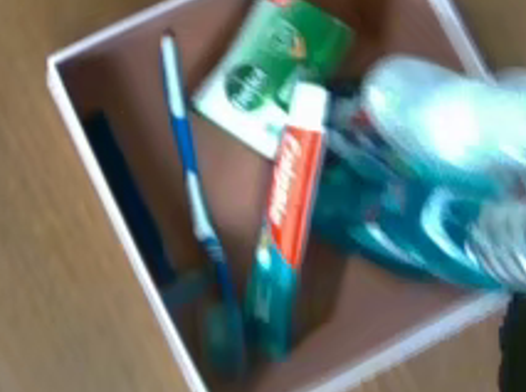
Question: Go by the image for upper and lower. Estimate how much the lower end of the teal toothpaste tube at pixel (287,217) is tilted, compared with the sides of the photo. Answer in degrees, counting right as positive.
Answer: -11

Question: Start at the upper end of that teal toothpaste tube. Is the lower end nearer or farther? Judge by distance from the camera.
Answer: Farther.

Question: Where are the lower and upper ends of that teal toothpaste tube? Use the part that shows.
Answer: (259,355) and (314,84)

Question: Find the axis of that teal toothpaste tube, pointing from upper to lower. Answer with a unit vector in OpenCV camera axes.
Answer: [-0.21, 0.97, 0.13]

